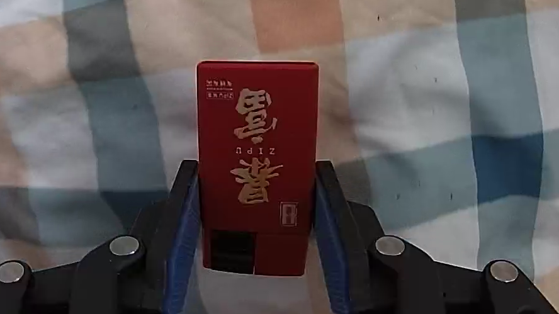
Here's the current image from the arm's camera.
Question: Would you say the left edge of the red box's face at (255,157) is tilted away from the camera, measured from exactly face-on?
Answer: Yep

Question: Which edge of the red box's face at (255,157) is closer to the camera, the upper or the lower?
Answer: Upper

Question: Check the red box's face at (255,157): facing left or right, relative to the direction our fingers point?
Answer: Left

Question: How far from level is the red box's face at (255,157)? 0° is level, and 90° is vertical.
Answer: 6°

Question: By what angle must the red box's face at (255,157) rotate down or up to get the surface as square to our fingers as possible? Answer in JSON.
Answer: {"turn": "down", "degrees": 7}

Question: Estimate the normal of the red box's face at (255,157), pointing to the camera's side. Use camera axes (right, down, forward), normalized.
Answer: (-0.15, 0.35, -0.93)

